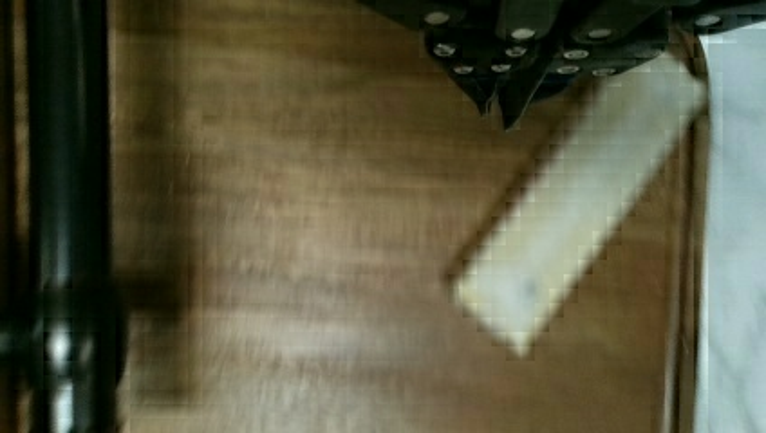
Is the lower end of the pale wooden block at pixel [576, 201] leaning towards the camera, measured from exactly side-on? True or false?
True.
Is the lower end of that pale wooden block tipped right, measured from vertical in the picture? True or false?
False.
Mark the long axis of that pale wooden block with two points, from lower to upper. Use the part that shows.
[486, 329] and [677, 59]
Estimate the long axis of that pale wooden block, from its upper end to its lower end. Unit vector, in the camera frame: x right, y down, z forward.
(-0.59, 0.80, -0.08)
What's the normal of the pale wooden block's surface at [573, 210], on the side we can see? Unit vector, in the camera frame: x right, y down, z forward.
(0.02, -0.08, -1.00)
